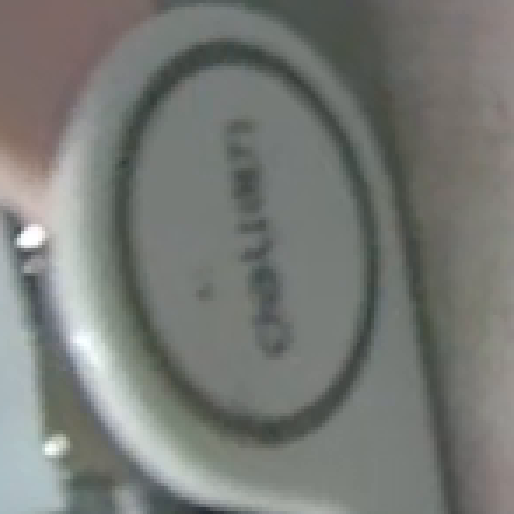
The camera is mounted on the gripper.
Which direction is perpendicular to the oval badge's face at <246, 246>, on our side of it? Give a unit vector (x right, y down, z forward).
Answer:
(0.75, -0.20, -0.63)
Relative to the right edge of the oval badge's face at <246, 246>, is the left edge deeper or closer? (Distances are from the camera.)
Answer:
closer
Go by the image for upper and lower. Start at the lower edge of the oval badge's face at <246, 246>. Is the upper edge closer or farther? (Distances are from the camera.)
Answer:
farther
